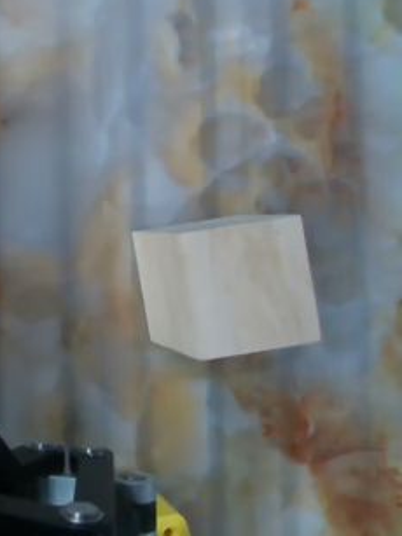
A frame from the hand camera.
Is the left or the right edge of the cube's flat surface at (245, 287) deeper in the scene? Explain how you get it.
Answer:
Normal (right, down, forward): x=0.43, y=0.06, z=-0.90
Result: the right edge
